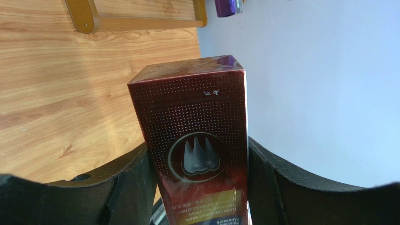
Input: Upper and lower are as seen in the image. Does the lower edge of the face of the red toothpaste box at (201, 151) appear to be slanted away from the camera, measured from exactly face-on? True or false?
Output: True.
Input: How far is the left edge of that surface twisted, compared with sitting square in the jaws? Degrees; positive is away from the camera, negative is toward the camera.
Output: -4
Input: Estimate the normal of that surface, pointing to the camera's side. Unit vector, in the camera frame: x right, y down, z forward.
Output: (0.05, 0.36, -0.93)
